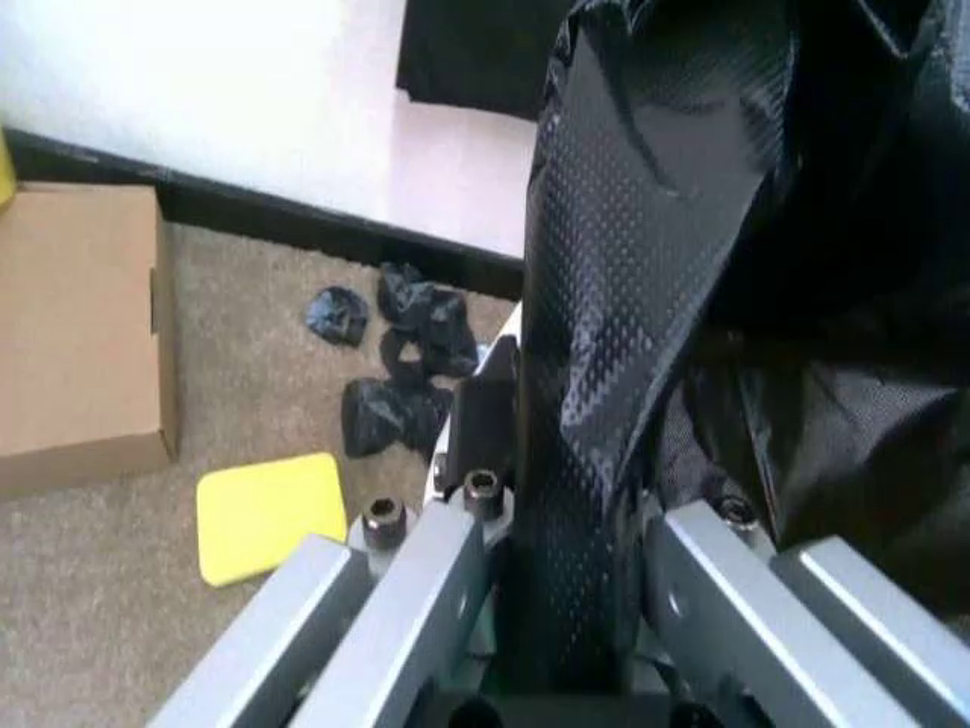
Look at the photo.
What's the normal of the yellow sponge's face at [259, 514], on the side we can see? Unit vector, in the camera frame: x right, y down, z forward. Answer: (0.34, -0.42, -0.84)
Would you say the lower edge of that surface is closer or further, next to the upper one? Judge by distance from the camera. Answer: Closer.
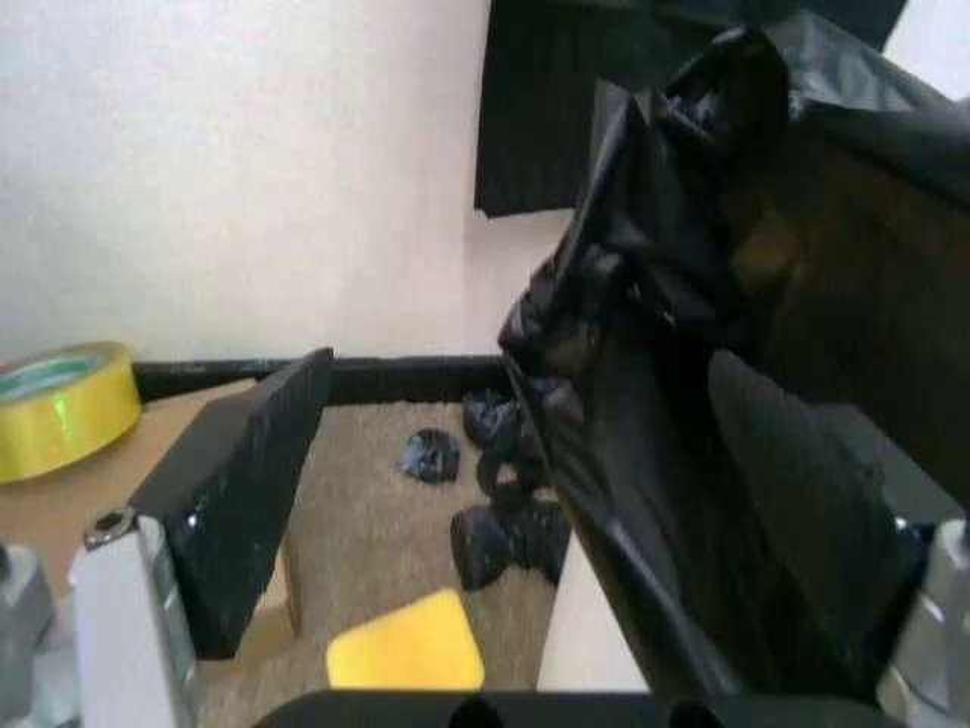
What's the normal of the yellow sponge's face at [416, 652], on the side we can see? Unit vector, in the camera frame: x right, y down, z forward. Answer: (0.14, -0.76, -0.63)
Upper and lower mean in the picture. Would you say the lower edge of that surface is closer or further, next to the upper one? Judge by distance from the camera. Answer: Closer.
